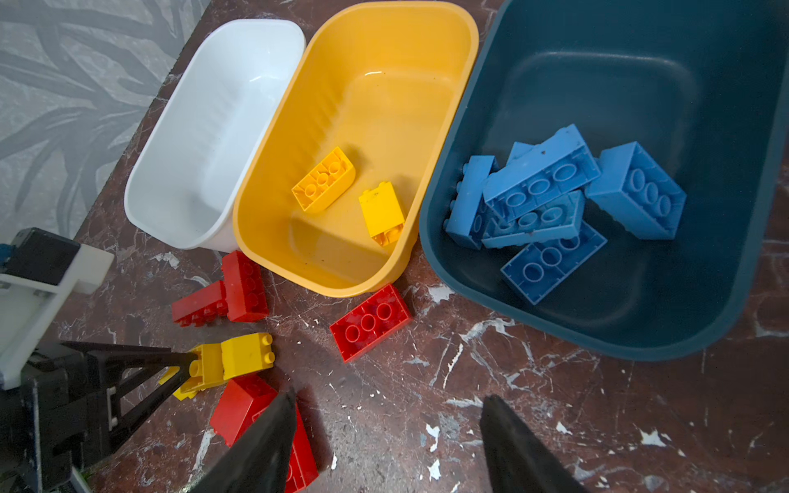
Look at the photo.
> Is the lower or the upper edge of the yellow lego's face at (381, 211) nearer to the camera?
the lower edge
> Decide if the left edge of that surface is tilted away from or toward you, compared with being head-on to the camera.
away from me
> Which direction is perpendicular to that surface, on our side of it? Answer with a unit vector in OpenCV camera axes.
(-0.29, -0.25, -0.93)
